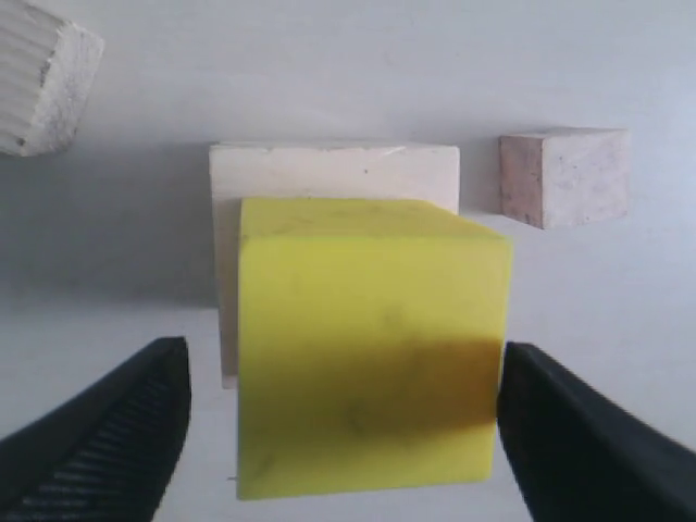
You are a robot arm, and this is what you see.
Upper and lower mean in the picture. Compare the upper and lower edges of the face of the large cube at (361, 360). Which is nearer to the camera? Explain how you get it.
Normal (right, down, forward): (0.16, 0.22, -0.96)
Result: upper
